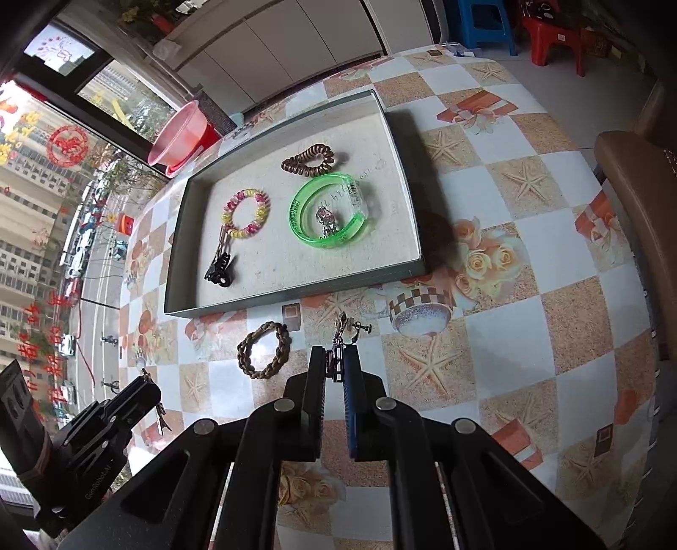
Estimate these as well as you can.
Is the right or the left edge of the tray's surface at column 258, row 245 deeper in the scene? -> The left edge.
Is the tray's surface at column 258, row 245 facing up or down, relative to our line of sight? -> Up.
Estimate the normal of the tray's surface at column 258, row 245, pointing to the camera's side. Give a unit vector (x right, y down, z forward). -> x=-0.38, y=-0.27, z=-0.88
